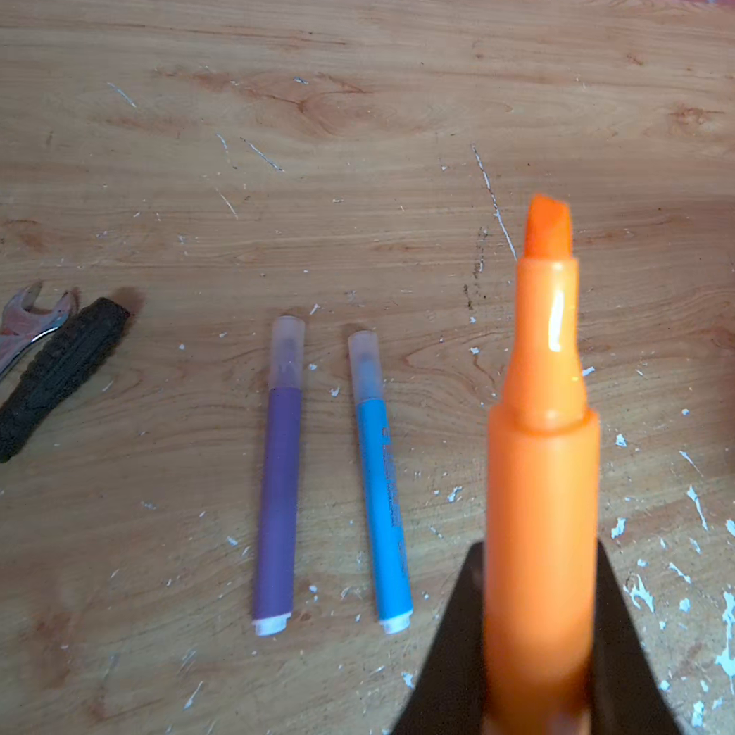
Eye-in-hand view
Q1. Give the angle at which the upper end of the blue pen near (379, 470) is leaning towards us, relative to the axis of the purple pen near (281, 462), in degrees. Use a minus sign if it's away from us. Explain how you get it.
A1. Ends: upper (363, 330); lower (397, 632)
Axis, lower to upper (right, down, forward): (-0.13, -0.94, 0.31)
Other ends: upper (290, 316); lower (269, 635)
Other axis, lower to upper: (-0.02, -0.95, 0.32)
Result: 1

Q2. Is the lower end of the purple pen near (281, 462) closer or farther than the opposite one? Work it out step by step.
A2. Ends: lower (269, 635); upper (290, 316)
Axis, upper to lower (right, down, forward): (0.02, 0.95, -0.32)
Result: closer

